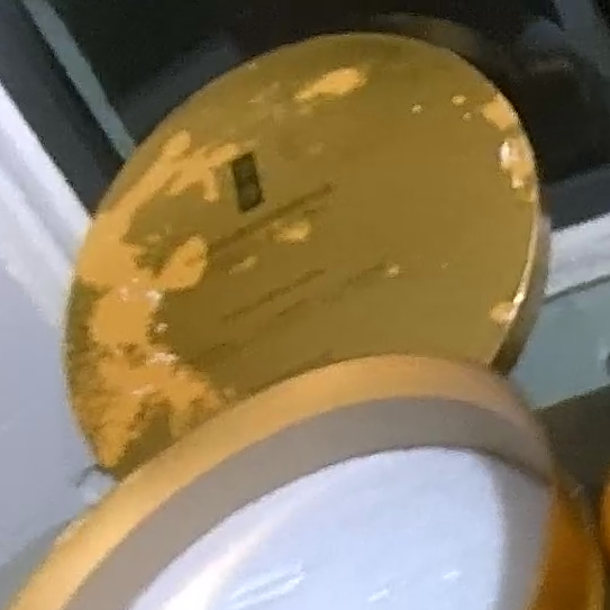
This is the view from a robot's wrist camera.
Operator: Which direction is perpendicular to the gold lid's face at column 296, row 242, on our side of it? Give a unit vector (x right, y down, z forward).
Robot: x=-0.50, y=-0.30, z=-0.81
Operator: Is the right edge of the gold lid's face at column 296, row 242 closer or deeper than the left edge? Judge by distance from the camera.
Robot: Closer.
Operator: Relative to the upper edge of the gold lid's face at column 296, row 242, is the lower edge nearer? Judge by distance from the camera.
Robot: Yes.
